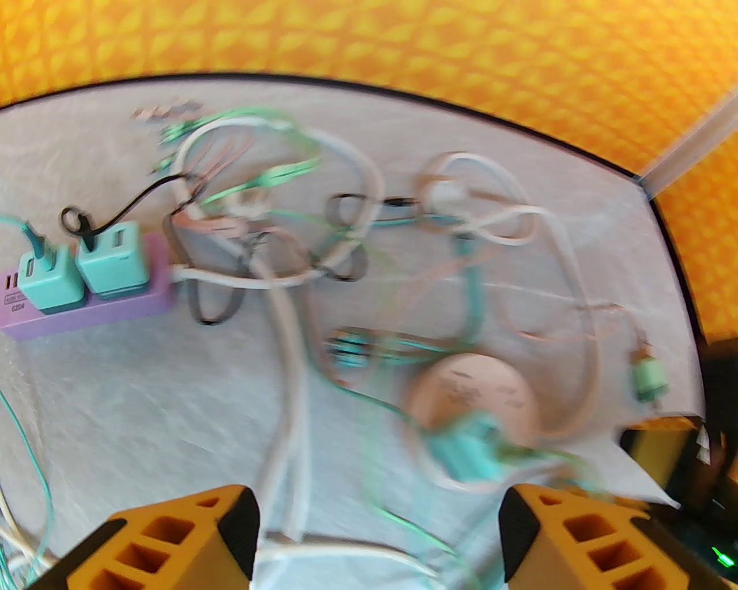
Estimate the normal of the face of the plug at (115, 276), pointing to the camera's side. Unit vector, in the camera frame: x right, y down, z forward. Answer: (0.34, 0.85, -0.40)
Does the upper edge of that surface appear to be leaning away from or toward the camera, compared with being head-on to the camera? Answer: Toward
